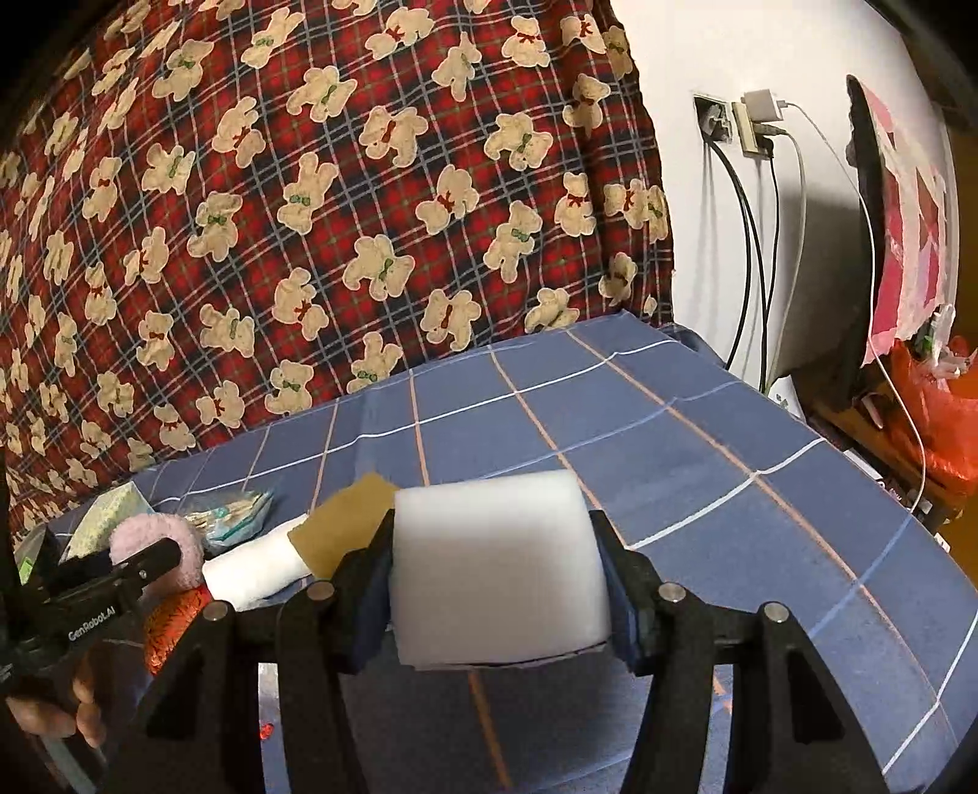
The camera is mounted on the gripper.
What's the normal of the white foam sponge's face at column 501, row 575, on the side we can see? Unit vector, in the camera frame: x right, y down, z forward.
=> [-0.07, -0.62, -0.78]
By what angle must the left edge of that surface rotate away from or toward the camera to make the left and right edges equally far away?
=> Turn it 2 degrees toward the camera
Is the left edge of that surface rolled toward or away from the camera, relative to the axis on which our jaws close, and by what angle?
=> 4 degrees away
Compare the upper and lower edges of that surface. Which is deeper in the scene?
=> Upper
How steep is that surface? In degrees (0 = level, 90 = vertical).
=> 23 degrees
